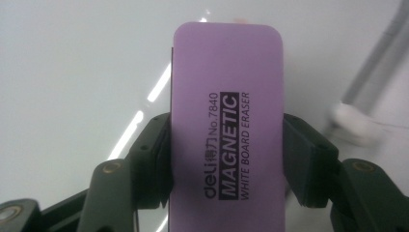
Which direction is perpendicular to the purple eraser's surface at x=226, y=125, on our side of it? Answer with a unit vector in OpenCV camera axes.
x=0.02, y=-0.05, z=-1.00
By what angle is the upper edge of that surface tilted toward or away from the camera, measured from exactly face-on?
0 degrees
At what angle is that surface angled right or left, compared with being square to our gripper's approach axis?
2 degrees right
